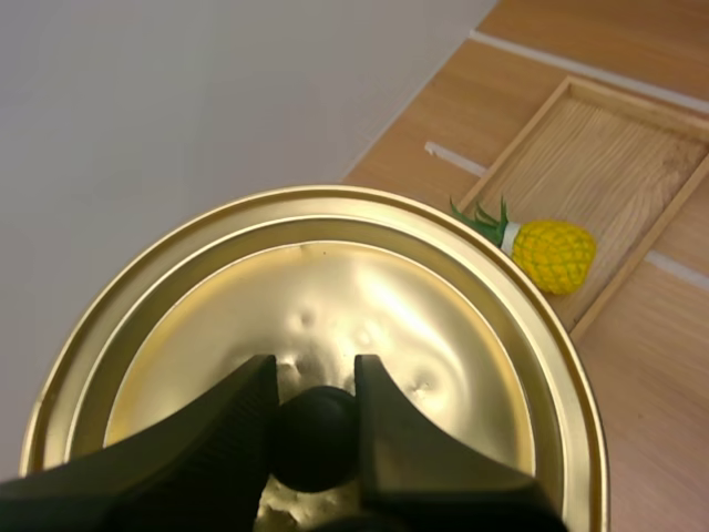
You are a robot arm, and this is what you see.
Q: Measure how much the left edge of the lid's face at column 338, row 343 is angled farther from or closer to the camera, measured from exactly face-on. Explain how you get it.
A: Normal (right, down, forward): [-0.03, -0.23, -0.97]
Result: 4° farther.
